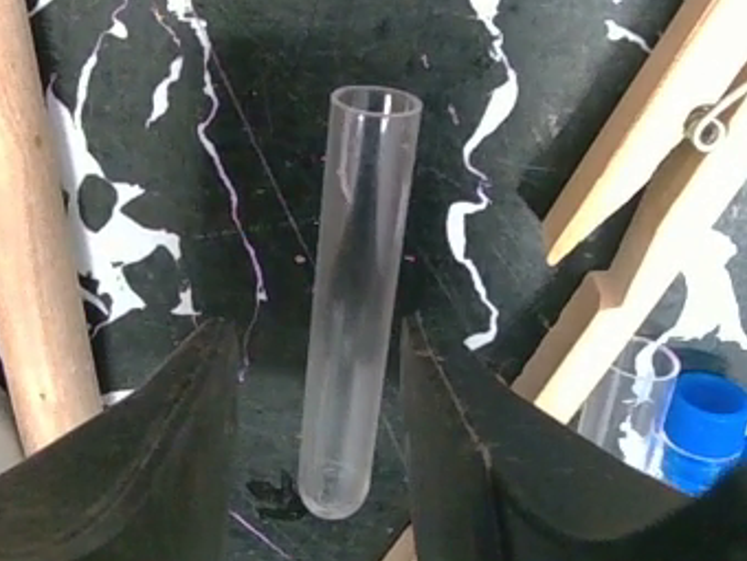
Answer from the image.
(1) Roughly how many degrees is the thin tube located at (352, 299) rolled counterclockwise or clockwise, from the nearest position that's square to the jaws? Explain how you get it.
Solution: Ends: upper (374, 87); lower (330, 519)
Axis, lower to upper (right, down, forward): (0.10, -0.86, -0.50)
Fingers: (-0.04, -0.81, 0.59)
Result: 5° clockwise
